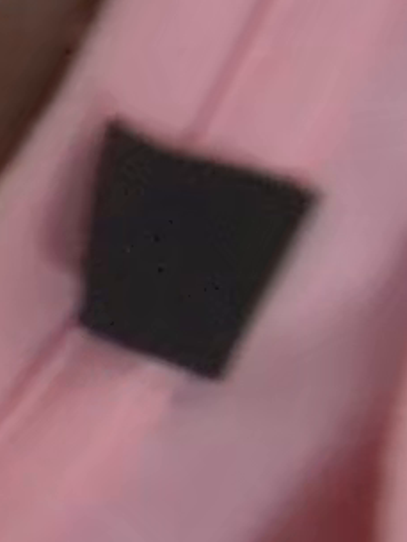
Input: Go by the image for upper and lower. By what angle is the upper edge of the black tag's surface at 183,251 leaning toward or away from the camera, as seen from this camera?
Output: 1 degree away
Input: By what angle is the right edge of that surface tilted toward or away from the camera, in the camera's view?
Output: 34 degrees away
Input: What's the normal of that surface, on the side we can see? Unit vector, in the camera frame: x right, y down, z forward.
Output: x=0.57, y=0.00, z=-0.82
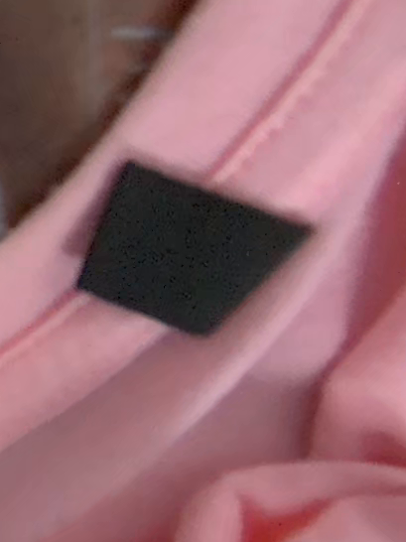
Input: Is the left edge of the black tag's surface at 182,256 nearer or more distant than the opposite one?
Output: nearer
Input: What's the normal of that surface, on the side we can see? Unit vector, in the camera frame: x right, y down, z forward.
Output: x=0.60, y=0.31, z=-0.73
